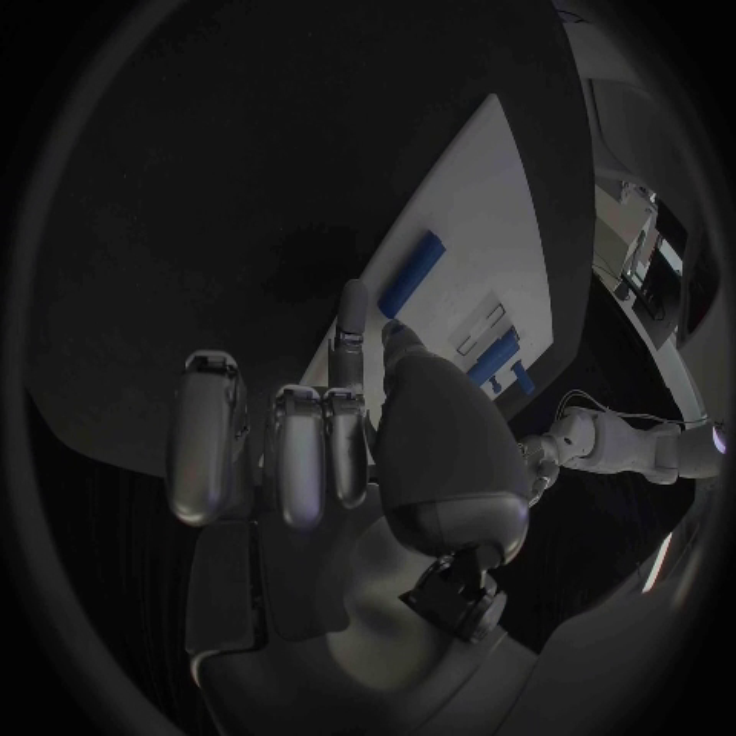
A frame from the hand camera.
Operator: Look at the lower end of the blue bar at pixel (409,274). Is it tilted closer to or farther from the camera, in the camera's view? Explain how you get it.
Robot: Ends: lower (382,311); upper (438,237)
Axis, upper to lower (right, down, forward): x=-0.61, y=0.61, z=0.51
Result: Farther
